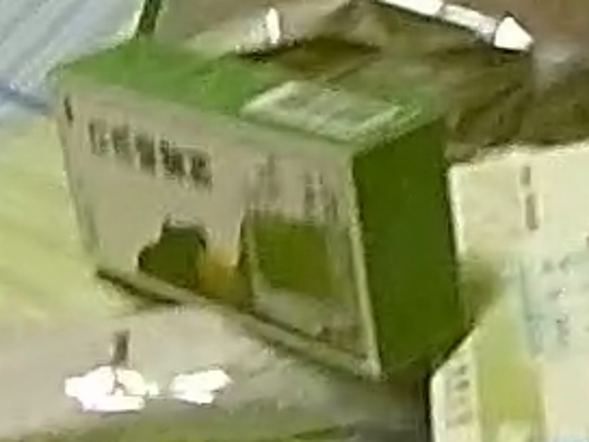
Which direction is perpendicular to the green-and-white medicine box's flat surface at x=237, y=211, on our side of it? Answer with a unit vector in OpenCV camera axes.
(-0.71, 0.37, -0.60)
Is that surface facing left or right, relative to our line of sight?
Left
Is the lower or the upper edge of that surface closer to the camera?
Upper
